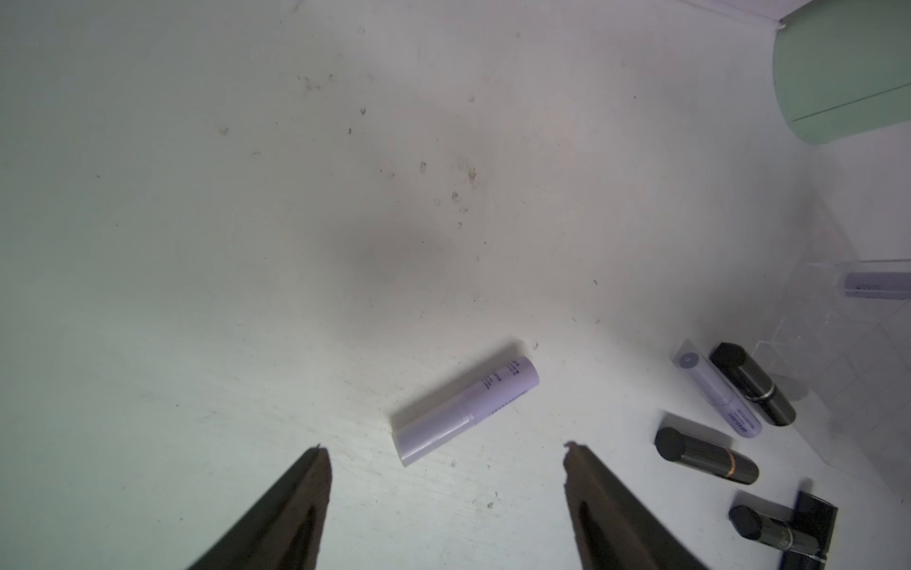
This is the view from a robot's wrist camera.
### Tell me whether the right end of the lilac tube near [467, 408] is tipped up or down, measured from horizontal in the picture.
up

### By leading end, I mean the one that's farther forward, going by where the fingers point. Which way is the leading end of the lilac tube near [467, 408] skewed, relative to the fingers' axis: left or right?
right

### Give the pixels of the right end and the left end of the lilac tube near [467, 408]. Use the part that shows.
[532, 365] and [398, 453]

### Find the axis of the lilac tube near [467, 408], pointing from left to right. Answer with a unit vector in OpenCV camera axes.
x=0.87, y=-0.45, z=0.20

